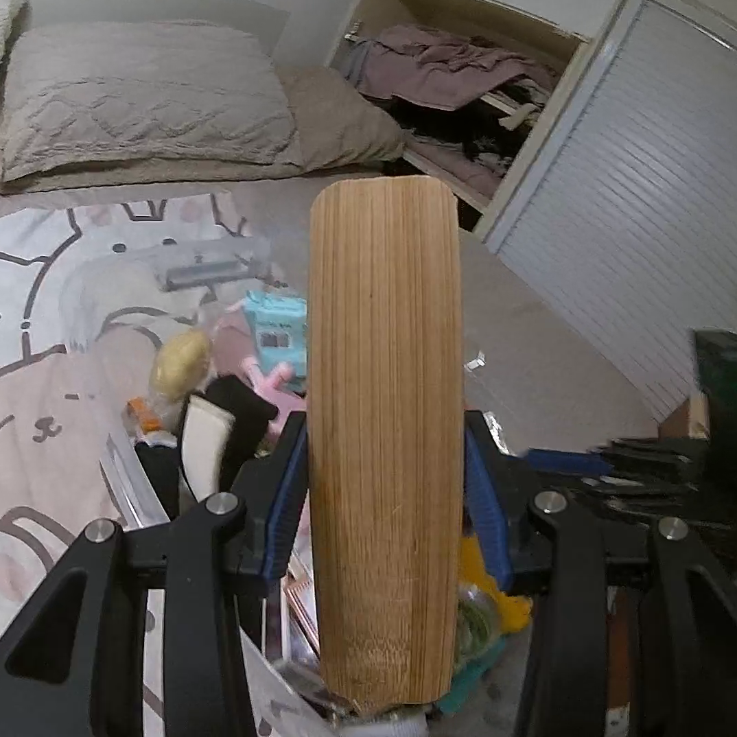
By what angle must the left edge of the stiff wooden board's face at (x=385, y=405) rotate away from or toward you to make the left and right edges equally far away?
turn it toward me by 7 degrees
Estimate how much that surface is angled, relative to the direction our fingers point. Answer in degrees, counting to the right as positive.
-9
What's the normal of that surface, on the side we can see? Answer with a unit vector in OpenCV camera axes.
x=-0.16, y=-0.08, z=-0.98
